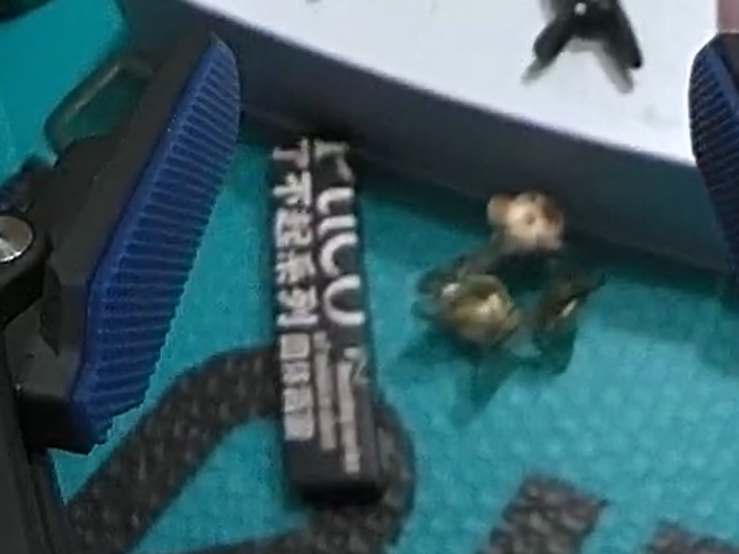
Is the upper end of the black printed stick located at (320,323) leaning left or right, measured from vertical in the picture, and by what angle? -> 6° left.
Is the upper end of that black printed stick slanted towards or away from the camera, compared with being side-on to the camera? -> Away from the camera.
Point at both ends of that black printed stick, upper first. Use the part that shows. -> (304,138) and (341,506)
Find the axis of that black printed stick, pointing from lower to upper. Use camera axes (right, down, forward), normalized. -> x=-0.10, y=-0.91, z=0.40
